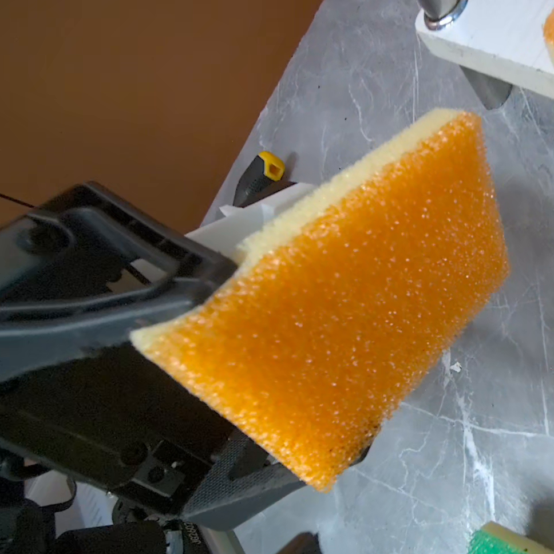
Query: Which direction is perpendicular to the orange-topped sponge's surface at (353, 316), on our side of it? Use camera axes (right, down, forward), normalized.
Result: (0.37, 0.20, -0.91)
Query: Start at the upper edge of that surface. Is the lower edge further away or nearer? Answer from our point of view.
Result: further away
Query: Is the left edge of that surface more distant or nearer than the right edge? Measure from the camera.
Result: nearer
